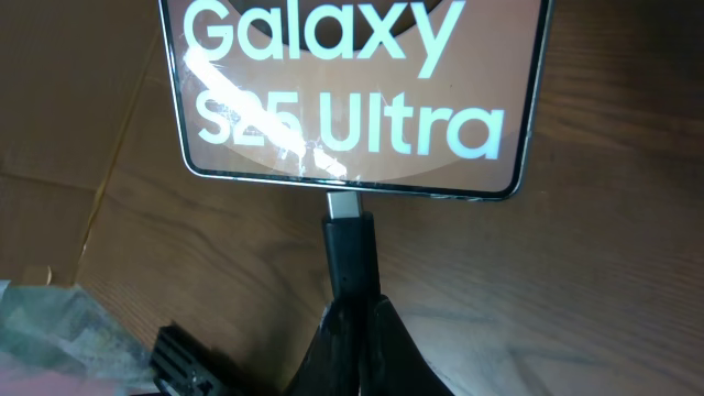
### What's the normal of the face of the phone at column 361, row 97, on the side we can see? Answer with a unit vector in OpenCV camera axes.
x=-0.20, y=0.30, z=-0.93

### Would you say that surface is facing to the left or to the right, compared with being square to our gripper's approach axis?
left

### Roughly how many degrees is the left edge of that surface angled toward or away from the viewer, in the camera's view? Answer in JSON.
{"direction": "away", "degrees": 10}

